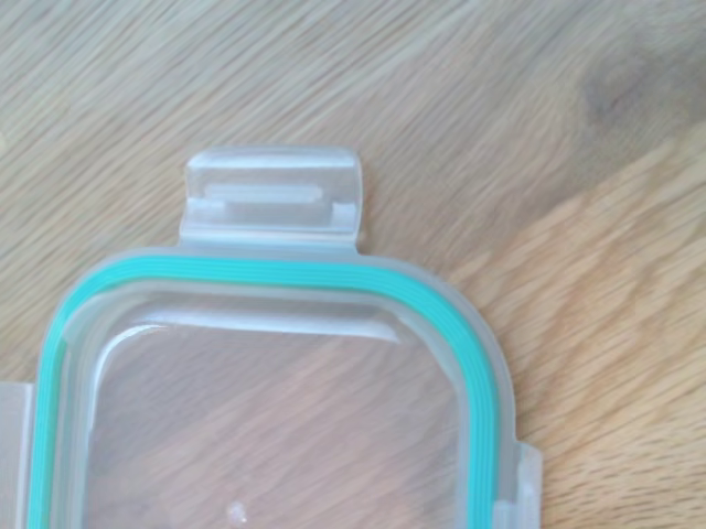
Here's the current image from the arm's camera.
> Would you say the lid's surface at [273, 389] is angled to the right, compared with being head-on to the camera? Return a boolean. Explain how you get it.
Normal (right, down, forward): x=-0.33, y=-0.05, z=-0.94
Result: false
